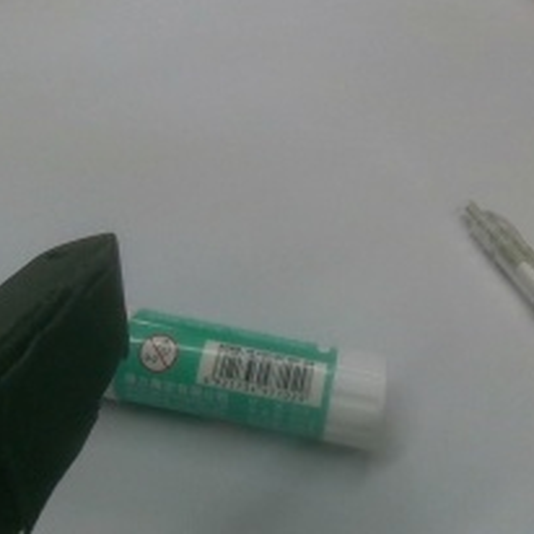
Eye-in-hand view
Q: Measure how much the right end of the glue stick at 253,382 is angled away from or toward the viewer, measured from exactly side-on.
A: Toward by 7°
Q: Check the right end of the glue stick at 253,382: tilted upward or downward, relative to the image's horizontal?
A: Down
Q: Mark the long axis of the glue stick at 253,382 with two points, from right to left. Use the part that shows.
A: 385,414 and 120,349
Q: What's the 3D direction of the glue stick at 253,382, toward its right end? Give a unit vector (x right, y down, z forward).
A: [0.96, 0.23, -0.14]
